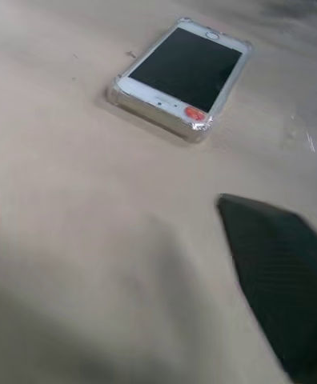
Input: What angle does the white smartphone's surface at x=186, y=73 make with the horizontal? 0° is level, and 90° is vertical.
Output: 1°
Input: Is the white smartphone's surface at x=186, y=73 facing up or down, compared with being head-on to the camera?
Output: up
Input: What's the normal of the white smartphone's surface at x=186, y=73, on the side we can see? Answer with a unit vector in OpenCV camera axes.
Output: x=0.32, y=-0.60, z=-0.74
